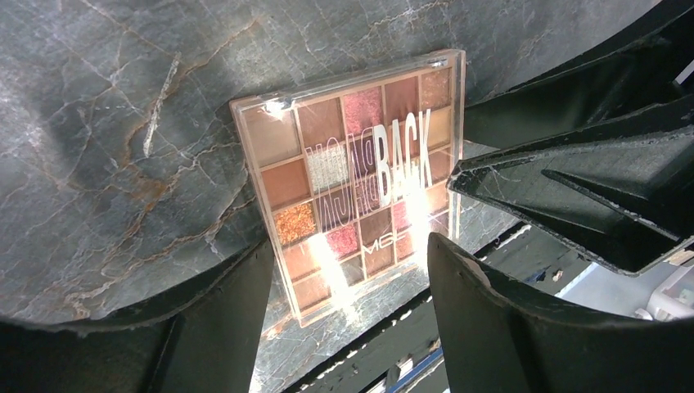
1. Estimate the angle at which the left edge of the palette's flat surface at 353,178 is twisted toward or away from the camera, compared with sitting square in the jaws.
30° toward
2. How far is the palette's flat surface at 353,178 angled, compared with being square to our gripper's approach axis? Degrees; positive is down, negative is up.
-24
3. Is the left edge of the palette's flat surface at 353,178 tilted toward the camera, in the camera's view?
yes
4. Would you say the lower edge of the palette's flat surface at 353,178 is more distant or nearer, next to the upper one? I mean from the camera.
more distant
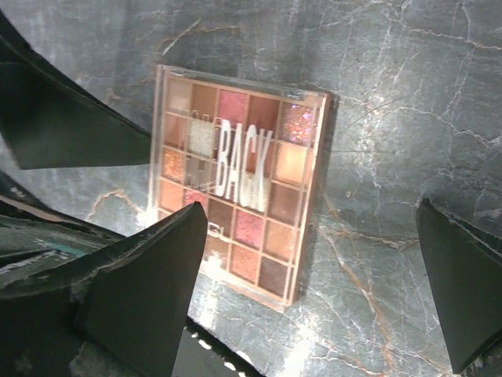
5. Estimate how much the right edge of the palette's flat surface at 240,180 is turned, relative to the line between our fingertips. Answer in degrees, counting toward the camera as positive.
28
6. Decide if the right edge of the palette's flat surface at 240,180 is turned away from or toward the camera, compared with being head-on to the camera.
toward
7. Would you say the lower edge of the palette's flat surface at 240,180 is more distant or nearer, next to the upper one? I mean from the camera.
more distant
